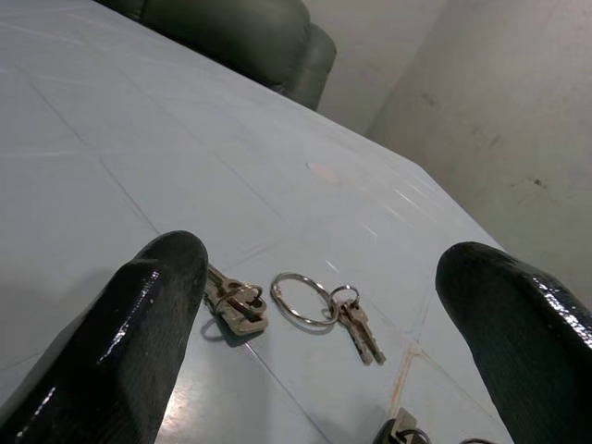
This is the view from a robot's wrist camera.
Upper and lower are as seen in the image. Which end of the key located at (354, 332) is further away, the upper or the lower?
upper

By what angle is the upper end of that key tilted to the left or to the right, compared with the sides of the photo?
26 deg left

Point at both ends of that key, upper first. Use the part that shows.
(339, 302) and (369, 363)

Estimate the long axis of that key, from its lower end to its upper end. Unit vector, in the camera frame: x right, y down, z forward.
[-0.30, -0.62, 0.72]

